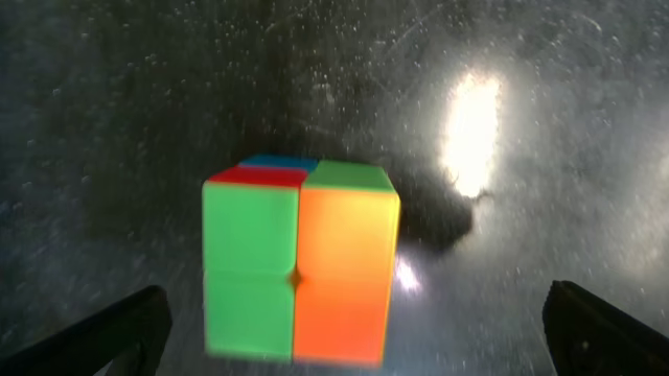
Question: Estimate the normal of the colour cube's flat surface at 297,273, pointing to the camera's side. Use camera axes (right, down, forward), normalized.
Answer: [-0.04, 0.18, -0.98]

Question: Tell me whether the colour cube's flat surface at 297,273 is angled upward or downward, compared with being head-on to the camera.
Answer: downward

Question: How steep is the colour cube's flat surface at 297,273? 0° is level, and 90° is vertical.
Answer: 1°

